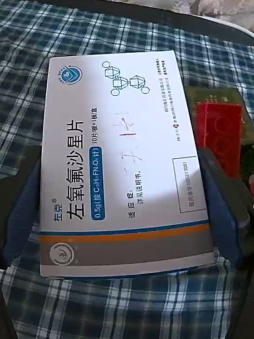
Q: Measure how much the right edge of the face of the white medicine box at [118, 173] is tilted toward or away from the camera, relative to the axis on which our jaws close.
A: 1 degree toward
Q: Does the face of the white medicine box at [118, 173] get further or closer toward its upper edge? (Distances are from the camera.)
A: further
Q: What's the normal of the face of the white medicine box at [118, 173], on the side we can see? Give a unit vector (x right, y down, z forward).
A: x=0.02, y=-0.31, z=-0.95
